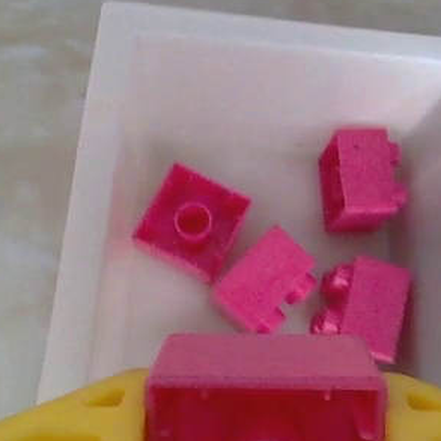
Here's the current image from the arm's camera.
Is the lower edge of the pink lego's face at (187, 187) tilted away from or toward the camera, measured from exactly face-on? toward
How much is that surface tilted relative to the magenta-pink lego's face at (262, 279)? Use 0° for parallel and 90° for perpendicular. 4 degrees
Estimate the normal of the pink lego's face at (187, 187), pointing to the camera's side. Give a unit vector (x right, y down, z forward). (0.01, -0.14, -0.99)
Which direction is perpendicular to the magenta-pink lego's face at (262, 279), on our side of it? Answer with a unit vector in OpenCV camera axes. (0.04, -0.20, -0.98)
